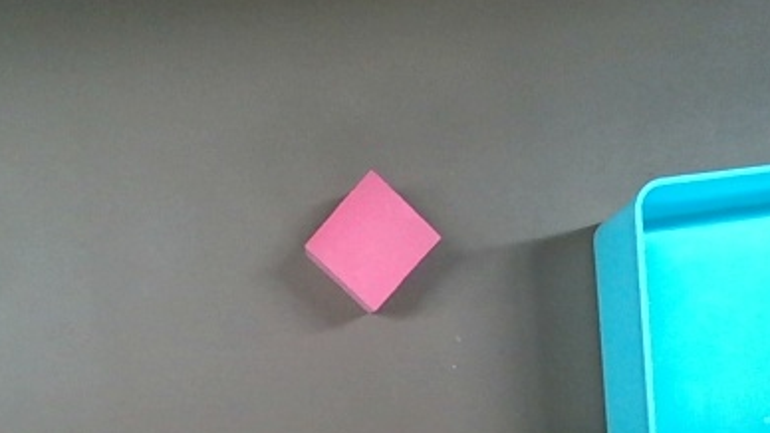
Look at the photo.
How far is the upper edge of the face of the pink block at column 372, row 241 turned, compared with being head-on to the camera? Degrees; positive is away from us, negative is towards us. 7
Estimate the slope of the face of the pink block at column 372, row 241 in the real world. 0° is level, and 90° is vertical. 1 degree.
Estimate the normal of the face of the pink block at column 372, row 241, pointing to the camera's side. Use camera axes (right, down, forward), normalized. [0.06, -0.15, -0.99]
